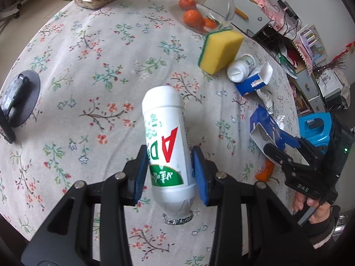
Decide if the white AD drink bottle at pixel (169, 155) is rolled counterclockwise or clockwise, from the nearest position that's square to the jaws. CCW
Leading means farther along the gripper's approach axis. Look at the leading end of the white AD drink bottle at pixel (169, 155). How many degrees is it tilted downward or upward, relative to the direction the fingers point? 55° up
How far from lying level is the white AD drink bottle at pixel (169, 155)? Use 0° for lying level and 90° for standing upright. 3°
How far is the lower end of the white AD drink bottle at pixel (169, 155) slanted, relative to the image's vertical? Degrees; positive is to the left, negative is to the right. -7
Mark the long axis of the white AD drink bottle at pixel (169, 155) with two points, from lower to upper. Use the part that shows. (178, 224) and (161, 86)
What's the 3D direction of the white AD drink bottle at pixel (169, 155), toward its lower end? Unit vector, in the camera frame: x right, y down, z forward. [0.13, 0.97, -0.20]
